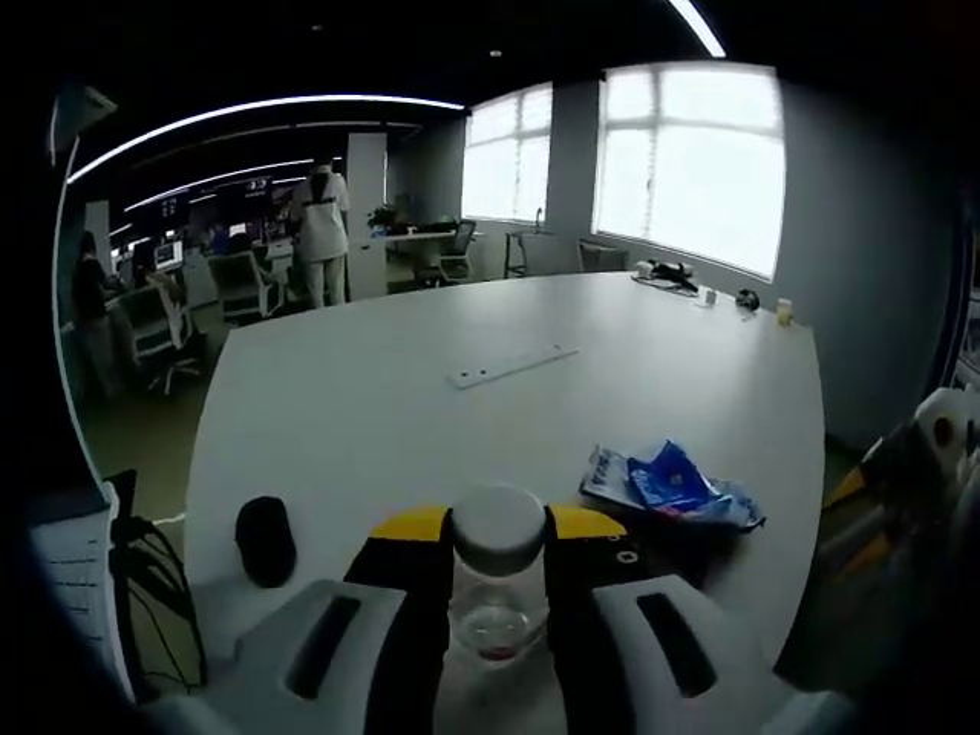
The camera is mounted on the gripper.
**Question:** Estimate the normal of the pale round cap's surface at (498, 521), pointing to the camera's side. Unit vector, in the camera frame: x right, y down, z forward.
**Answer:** [-0.07, -0.79, -0.60]

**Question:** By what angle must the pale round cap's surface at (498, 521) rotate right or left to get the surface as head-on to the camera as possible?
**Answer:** turn it 3 degrees right

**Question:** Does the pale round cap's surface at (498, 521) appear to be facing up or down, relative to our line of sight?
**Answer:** up

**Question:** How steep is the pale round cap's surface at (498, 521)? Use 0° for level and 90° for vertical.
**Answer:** 11 degrees

